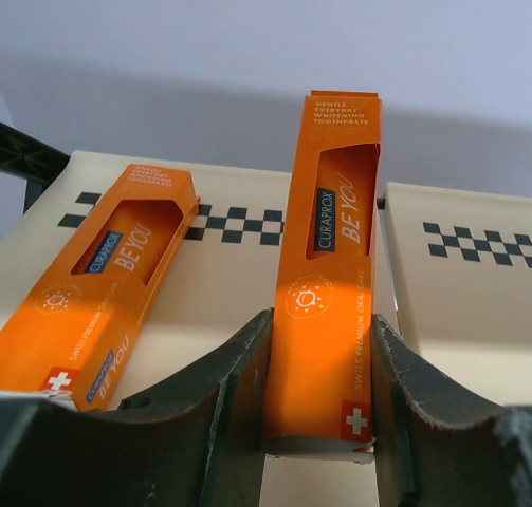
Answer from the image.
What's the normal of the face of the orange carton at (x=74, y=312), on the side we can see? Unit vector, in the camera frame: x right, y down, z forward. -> (0.06, -0.75, -0.65)
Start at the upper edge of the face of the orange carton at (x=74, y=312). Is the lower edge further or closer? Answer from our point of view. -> closer
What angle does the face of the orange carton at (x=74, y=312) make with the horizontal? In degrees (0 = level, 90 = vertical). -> 3 deg
